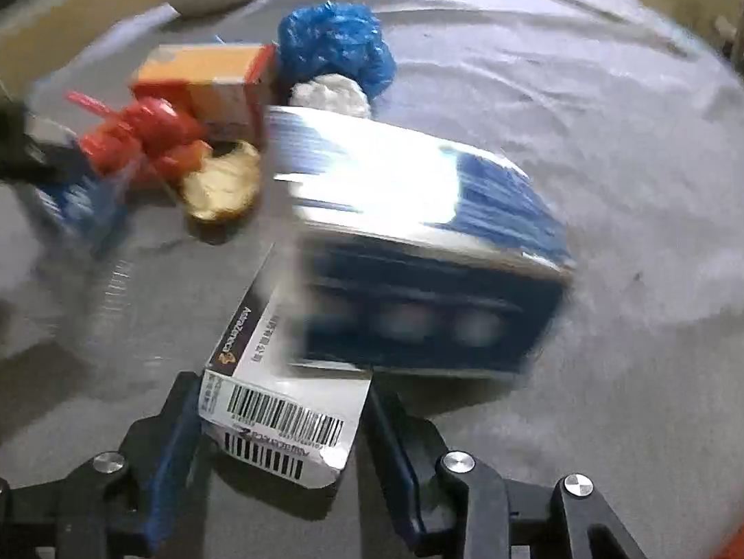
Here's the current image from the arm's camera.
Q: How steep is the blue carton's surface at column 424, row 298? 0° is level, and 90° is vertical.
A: 74 deg
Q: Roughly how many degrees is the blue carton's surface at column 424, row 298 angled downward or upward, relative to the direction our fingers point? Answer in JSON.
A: {"direction": "down", "degrees": 21}
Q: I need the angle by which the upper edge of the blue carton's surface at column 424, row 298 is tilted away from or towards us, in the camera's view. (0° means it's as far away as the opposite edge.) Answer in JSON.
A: {"direction": "towards", "degrees": 40}
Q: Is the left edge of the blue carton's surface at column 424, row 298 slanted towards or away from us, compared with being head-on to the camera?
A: towards
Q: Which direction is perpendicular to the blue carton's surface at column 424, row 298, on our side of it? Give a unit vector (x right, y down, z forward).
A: (0.13, 0.60, -0.79)
